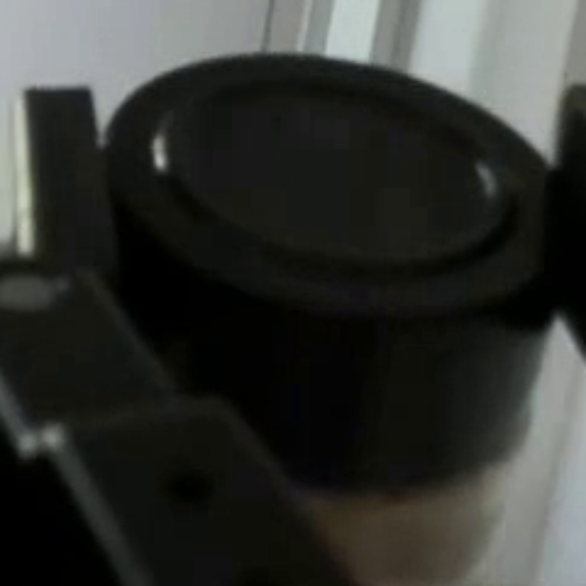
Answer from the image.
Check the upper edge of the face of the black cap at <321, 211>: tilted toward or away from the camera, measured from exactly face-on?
away from the camera

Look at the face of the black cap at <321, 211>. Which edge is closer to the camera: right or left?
the left edge

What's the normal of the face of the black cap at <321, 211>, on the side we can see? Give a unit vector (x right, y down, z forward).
x=0.19, y=-0.82, z=-0.54

